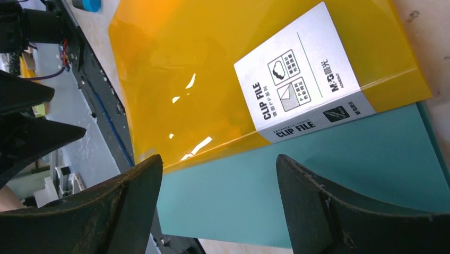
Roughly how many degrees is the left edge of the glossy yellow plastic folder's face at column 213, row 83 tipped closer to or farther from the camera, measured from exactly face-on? farther by 47°
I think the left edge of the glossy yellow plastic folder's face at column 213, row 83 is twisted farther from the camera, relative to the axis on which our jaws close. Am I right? yes
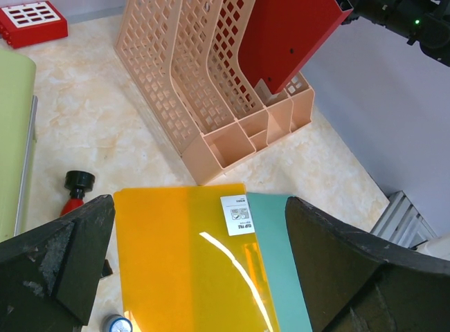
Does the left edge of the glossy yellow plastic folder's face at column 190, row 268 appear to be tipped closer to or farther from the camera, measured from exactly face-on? closer
